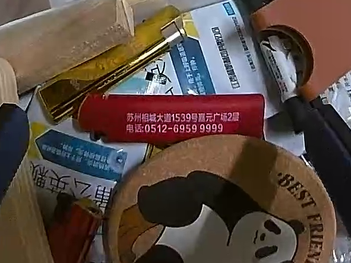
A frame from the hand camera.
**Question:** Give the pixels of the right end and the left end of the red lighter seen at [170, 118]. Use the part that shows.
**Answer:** [264, 111] and [76, 119]

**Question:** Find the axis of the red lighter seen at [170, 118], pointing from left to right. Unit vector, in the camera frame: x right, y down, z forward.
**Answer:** (1.00, -0.05, -0.01)

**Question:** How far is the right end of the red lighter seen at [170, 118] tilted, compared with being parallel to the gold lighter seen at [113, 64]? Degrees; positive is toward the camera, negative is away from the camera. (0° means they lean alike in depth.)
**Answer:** 4

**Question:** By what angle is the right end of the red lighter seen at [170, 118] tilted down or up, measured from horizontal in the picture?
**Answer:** Up by 3°

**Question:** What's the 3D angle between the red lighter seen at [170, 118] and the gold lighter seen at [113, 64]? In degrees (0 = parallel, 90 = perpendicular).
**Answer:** 31°

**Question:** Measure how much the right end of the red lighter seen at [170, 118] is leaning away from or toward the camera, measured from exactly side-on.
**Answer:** Toward the camera by 1°

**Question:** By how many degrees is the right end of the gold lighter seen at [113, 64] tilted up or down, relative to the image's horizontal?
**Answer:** Up by 31°

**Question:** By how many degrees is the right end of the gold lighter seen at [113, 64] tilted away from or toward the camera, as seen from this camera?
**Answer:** 0°

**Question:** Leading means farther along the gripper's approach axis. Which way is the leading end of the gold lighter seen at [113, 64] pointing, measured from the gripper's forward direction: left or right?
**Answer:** Right

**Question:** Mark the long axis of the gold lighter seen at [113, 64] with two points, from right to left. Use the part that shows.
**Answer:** [184, 20] and [41, 107]

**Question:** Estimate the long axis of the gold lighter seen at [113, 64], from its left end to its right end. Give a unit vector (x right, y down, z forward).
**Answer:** (0.83, -0.55, 0.05)

